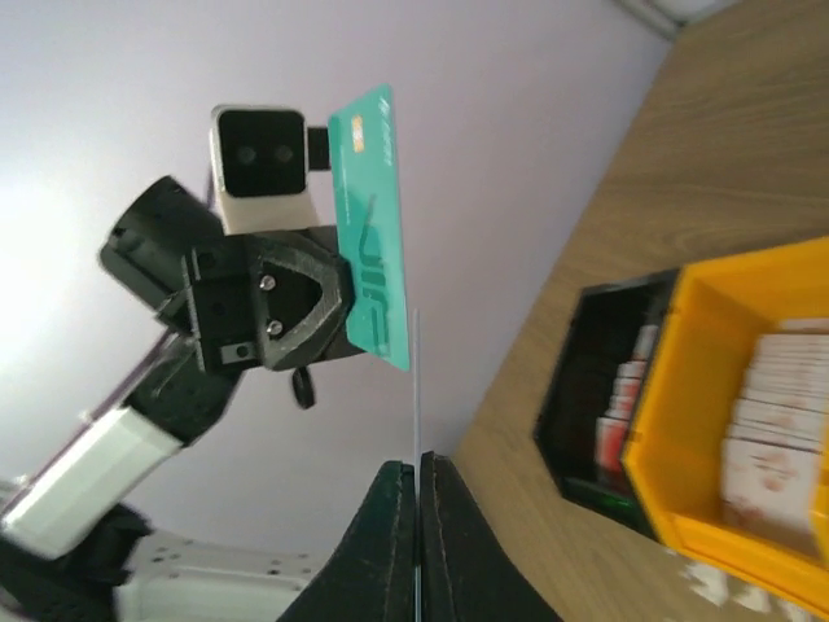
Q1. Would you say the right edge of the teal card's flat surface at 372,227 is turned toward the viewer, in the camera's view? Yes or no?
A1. Yes

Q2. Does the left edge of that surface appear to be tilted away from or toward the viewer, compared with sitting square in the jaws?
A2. Away

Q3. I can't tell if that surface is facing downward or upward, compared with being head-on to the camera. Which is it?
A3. Down

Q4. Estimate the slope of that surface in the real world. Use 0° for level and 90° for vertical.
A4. 36 degrees

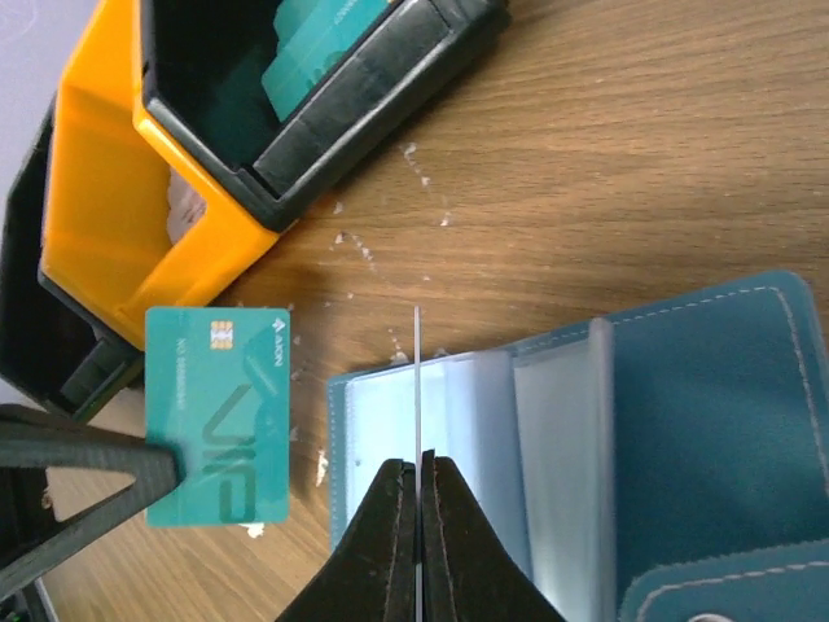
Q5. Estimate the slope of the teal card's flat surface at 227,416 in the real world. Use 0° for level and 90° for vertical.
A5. 52 degrees

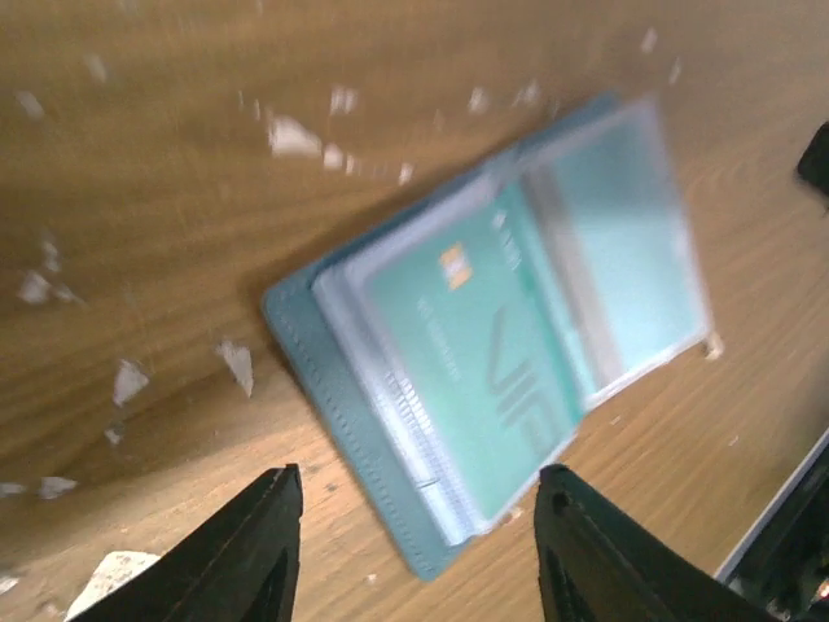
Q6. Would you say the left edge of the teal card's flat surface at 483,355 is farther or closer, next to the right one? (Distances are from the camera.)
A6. Closer

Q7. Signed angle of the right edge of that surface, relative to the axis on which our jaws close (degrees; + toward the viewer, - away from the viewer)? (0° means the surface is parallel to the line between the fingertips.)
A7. -35

